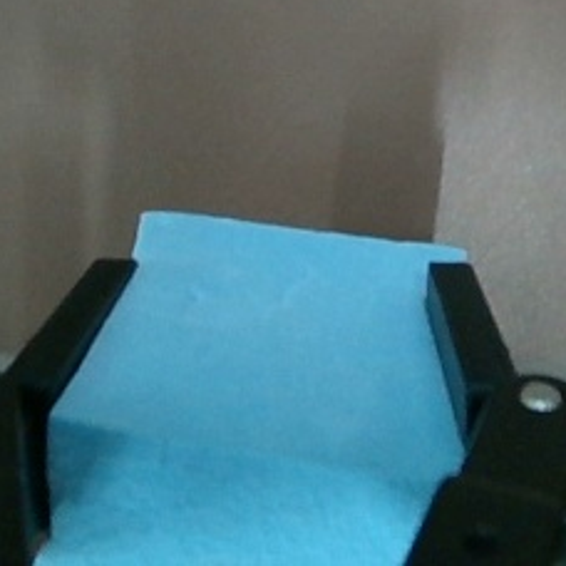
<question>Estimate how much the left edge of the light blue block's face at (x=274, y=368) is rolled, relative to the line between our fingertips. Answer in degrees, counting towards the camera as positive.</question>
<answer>6</answer>
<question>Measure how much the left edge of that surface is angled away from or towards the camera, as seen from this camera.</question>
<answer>Towards by 6 deg</answer>
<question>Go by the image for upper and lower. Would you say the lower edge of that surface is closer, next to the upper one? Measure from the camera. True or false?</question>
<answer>True</answer>
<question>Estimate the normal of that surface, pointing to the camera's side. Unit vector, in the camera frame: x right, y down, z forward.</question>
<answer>x=0.07, y=-0.83, z=-0.55</answer>
